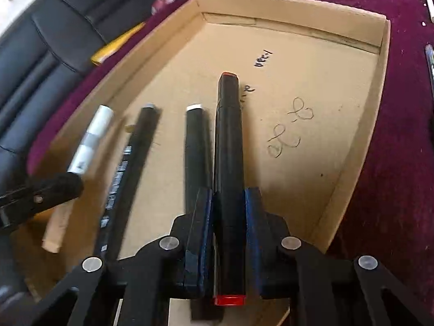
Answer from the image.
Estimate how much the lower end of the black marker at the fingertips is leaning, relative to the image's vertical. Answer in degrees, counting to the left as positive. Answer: -1
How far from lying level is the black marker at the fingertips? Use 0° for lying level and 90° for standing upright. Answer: 9°
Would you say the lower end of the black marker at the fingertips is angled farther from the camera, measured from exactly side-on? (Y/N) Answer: N
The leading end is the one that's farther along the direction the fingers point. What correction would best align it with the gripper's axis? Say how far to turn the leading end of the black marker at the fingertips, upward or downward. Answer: Turn it 32° down
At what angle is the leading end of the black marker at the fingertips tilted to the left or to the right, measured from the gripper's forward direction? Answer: 0°
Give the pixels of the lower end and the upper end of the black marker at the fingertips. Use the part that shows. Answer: (230, 305) and (227, 72)
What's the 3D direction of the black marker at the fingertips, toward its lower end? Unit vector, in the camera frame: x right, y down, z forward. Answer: (-0.02, 0.82, -0.57)
